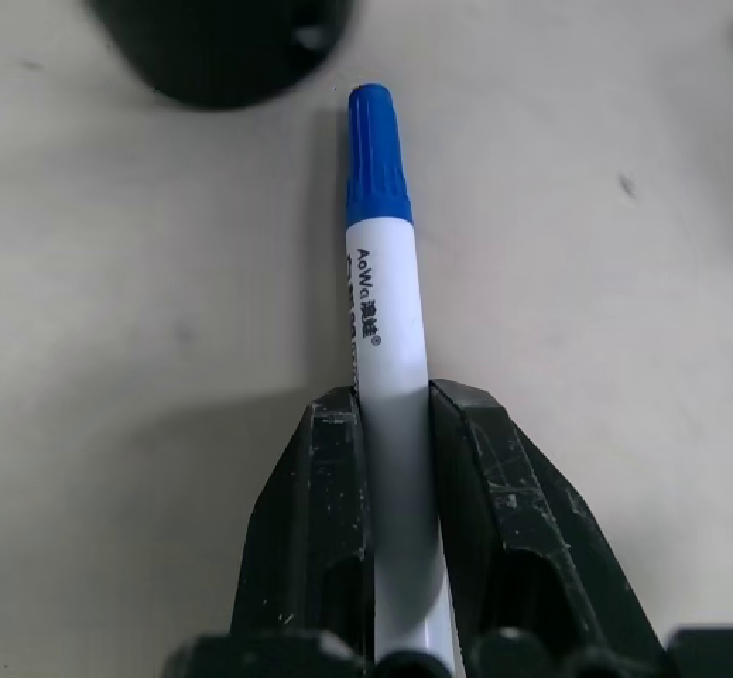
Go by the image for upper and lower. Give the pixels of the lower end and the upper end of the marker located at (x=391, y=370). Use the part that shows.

(x=418, y=671) and (x=364, y=85)

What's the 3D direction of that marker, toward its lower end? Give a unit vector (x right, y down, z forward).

[0.07, 0.93, -0.36]

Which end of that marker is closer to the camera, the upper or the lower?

the lower end

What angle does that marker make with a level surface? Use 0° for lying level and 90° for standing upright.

7 deg

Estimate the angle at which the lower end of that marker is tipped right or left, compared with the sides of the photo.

right by 5 deg

